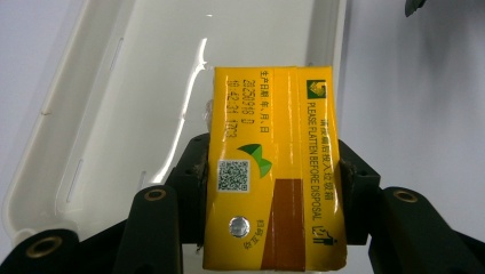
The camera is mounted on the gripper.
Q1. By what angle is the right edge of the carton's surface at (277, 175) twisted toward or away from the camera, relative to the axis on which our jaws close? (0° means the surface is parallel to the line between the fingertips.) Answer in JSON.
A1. {"direction": "toward", "degrees": 2}

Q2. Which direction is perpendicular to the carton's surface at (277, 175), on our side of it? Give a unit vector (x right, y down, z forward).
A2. x=-0.03, y=-0.29, z=-0.96

